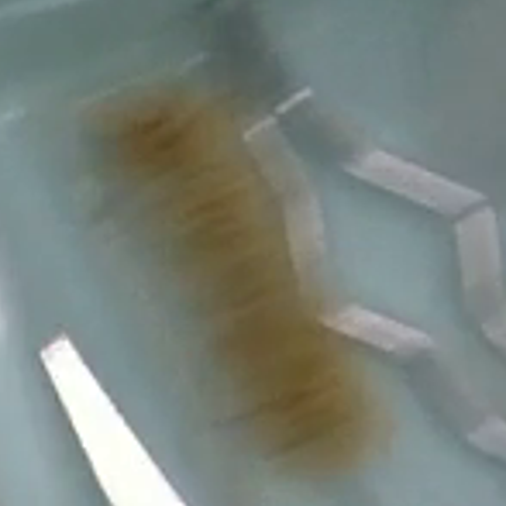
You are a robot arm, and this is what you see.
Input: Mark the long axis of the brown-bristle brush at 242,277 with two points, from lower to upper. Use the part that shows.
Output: 333,475 and 153,87
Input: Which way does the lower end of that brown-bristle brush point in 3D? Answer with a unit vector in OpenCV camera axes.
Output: [0.39, 0.92, -0.06]
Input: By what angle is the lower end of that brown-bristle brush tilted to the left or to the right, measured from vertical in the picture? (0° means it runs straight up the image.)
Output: 25° right
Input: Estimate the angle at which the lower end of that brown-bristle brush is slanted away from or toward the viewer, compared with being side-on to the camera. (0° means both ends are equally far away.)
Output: 3° toward
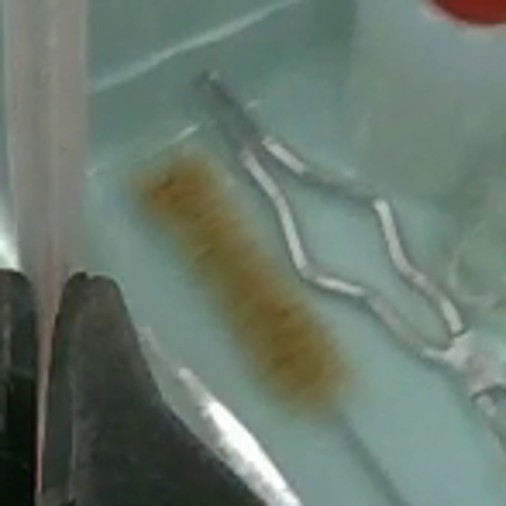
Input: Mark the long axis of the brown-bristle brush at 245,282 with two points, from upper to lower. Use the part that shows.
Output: 160,161 and 331,405
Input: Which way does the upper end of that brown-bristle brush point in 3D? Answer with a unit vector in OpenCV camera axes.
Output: [-0.57, -0.81, 0.16]
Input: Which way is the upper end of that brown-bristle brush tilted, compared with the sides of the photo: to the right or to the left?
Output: left
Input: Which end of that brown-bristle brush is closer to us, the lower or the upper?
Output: lower
